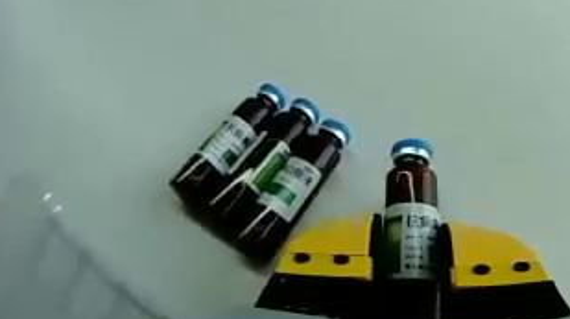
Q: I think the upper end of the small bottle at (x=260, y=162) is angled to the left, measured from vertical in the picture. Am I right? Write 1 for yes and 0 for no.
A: 0
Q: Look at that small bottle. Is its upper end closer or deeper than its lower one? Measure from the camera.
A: Deeper.
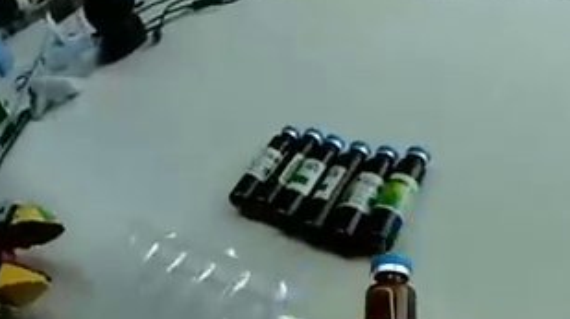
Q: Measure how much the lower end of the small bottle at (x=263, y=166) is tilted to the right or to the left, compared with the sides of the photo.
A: To the left by 39 deg.
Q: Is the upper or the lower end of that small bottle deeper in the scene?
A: The upper end.
